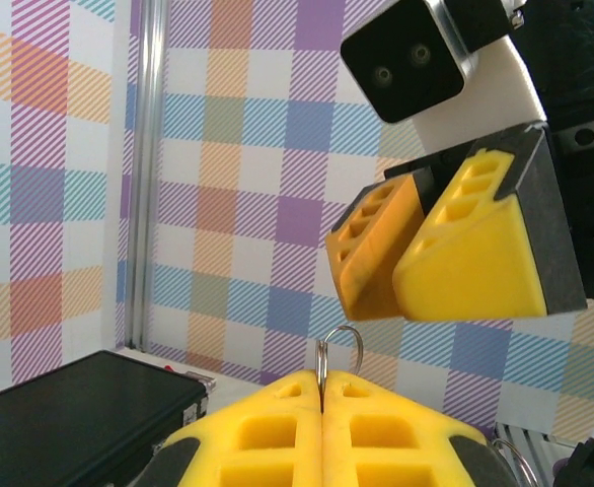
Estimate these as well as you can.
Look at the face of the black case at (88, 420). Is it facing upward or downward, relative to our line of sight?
up
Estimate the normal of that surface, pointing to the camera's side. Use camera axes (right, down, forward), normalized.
x=0.12, y=-0.98, z=-0.14
